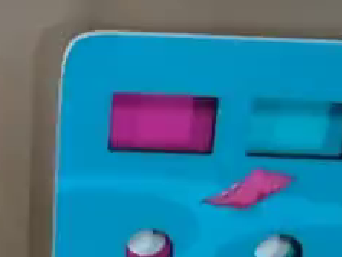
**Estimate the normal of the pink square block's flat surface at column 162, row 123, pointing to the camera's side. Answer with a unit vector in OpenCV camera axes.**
(0.21, 0.18, -0.96)

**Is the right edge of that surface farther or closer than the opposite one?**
farther

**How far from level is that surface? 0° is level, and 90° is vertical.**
3°

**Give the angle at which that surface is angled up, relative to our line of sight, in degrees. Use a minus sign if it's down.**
-10

